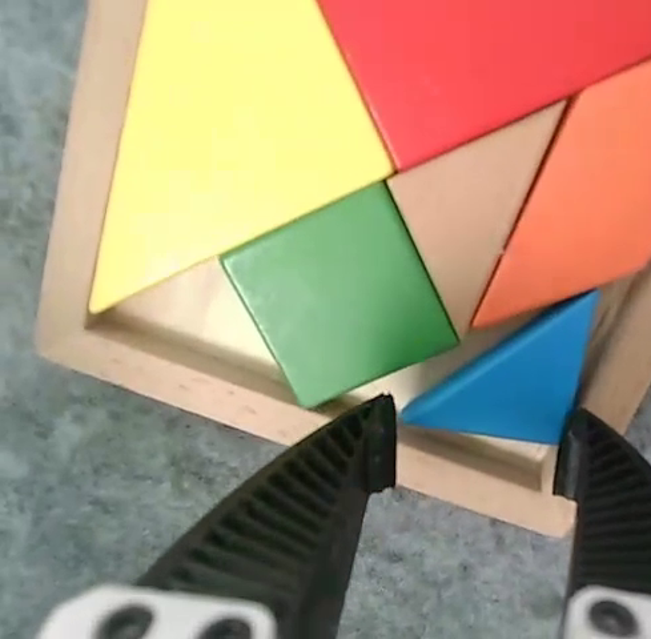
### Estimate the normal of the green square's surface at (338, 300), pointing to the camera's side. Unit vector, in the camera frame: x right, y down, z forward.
x=-0.27, y=0.29, z=-0.92

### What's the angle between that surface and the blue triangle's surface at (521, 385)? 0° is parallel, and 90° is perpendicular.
3°

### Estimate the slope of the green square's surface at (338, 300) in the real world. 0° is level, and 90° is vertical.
1°

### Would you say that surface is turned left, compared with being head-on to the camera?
Yes

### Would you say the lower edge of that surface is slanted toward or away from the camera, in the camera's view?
Away

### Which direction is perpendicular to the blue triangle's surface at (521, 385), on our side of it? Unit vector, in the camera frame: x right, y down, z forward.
x=-0.28, y=0.34, z=-0.90

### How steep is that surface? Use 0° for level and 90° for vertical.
4°

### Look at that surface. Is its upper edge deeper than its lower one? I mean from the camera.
No

